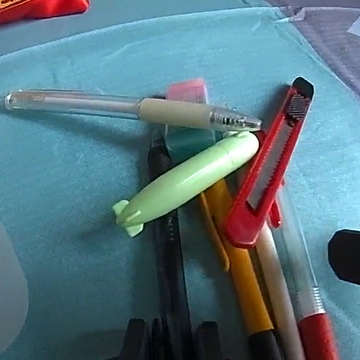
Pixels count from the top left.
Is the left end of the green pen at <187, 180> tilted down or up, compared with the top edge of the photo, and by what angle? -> 33° down
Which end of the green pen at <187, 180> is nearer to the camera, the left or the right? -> left
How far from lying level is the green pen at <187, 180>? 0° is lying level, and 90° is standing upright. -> 1°
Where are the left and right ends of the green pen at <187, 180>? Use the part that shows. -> <118, 226> and <256, 137>
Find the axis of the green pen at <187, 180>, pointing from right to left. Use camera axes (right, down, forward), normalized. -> [-0.77, 0.49, -0.42]
